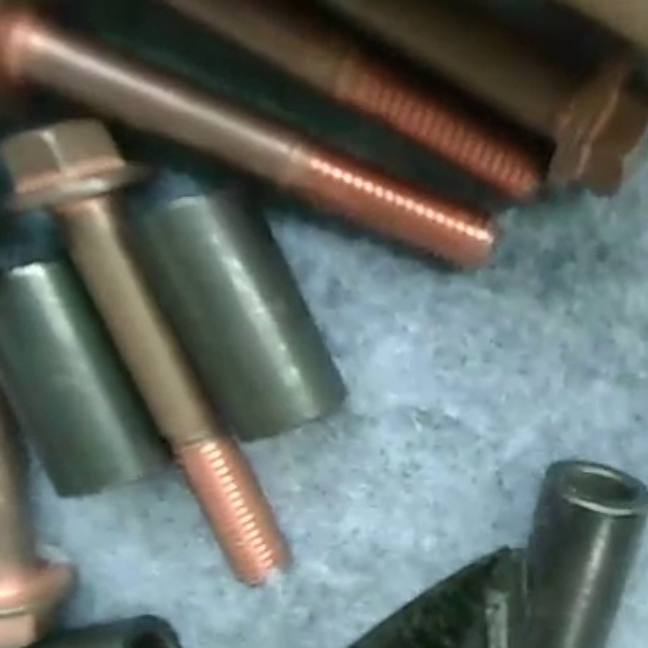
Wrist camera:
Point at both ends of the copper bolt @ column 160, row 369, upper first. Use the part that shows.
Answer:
column 41, row 128 and column 266, row 579
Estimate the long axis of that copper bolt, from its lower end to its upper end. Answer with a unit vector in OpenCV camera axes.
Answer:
[-0.33, -0.91, -0.25]
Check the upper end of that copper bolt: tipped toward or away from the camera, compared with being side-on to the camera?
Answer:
toward
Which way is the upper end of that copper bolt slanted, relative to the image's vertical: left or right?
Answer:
left
